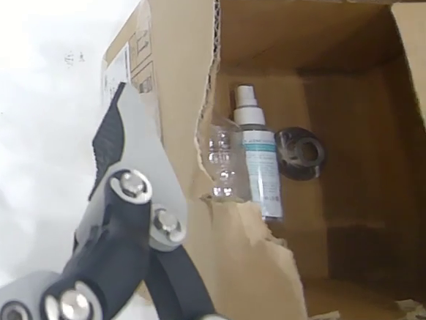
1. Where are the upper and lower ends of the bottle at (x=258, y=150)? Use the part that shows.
(x=243, y=84) and (x=272, y=220)
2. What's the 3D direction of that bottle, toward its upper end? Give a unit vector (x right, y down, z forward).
x=-0.09, y=-0.96, z=0.25
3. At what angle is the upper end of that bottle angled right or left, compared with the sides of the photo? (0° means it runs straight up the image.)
12 degrees left
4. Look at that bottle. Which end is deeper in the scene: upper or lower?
Upper
